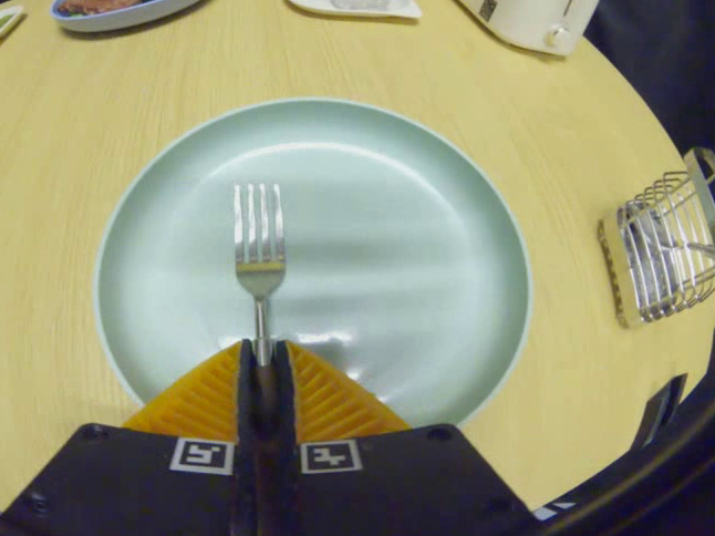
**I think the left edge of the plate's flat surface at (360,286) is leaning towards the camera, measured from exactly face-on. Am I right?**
yes

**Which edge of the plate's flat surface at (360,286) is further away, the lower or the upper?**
upper

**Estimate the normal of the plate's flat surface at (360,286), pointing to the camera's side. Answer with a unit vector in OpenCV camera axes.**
x=0.21, y=-0.28, z=-0.94

